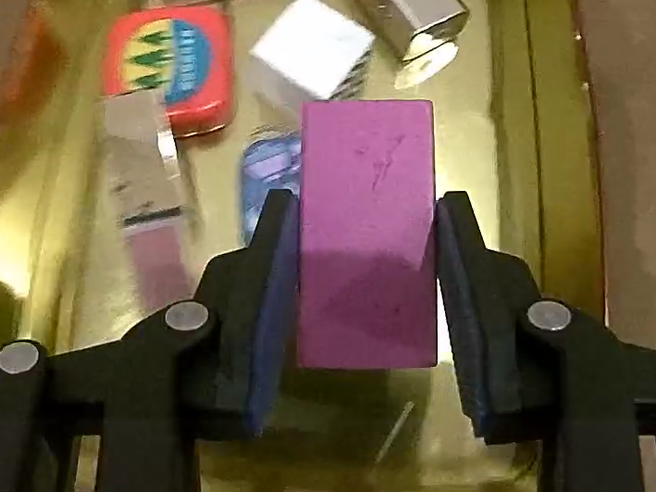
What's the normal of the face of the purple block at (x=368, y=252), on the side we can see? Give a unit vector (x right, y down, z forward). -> x=-0.08, y=0.03, z=-1.00
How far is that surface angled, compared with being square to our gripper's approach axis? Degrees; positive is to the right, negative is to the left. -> -2
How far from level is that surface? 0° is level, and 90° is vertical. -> 6°
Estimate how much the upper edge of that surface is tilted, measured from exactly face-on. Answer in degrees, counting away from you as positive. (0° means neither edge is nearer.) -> -2
